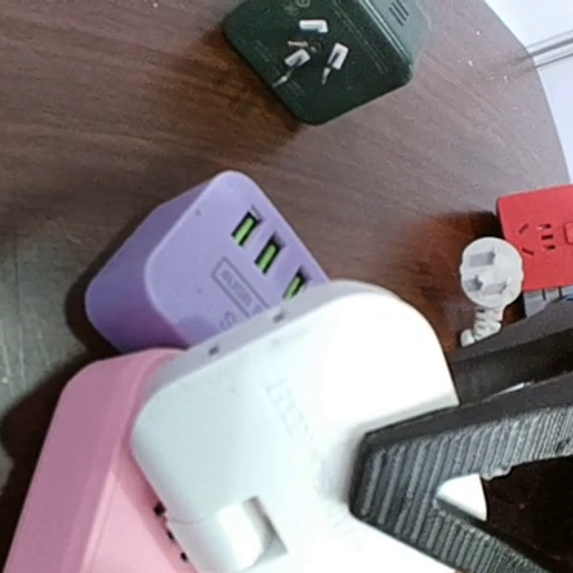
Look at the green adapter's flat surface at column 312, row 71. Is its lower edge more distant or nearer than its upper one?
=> more distant
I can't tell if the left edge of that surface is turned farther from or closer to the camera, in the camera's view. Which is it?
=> farther
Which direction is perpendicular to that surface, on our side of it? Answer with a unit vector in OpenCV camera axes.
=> x=-0.36, y=0.71, z=-0.61
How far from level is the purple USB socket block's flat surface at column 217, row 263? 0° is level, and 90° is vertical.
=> 0°
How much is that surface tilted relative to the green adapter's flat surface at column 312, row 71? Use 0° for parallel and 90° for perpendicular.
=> 89°
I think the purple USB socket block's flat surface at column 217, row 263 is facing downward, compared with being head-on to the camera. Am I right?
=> nope
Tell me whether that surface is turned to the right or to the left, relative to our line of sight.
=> right
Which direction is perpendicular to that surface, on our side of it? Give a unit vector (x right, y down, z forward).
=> x=0.72, y=-0.19, z=-0.67
